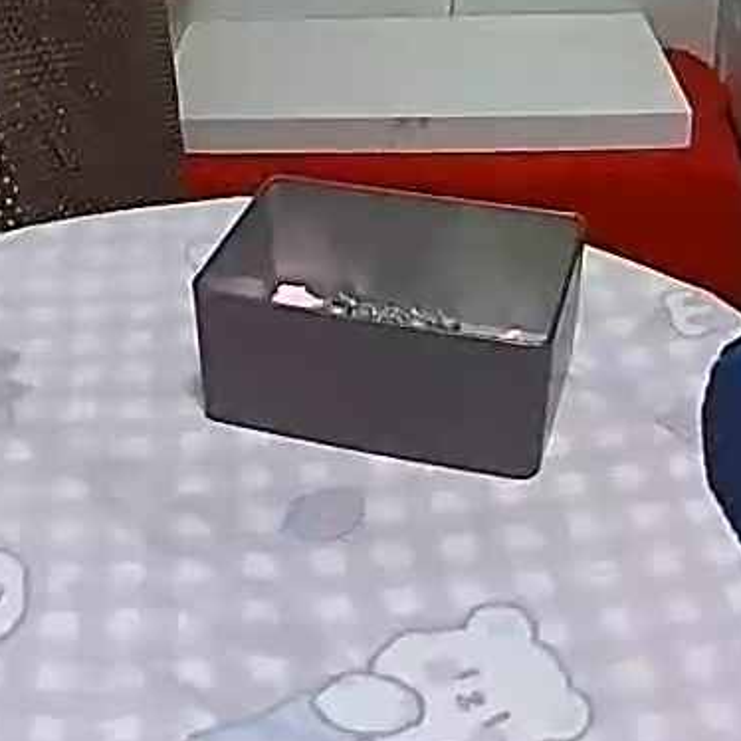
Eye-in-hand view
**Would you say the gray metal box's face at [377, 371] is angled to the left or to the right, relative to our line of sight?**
left

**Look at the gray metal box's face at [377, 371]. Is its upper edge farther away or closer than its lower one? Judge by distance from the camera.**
closer

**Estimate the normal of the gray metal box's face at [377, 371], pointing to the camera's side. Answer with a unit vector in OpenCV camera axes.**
(-0.29, 0.59, -0.75)

